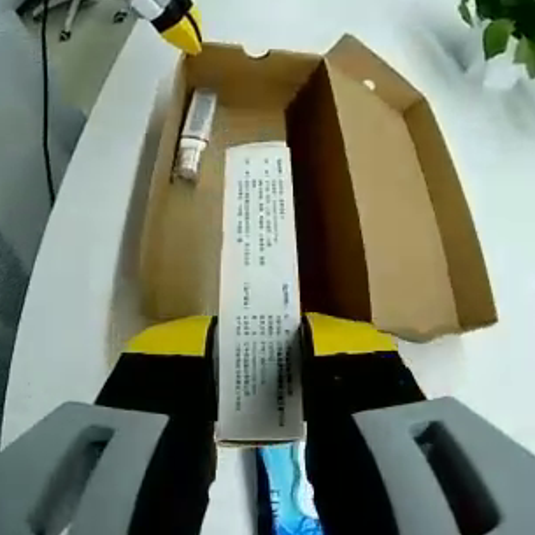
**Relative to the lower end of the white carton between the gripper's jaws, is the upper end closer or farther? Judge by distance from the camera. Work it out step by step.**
Ends: upper column 262, row 142; lower column 255, row 445
Axis, lower to upper (right, down, forward): (0.01, -0.90, 0.44)
Result: Farther.

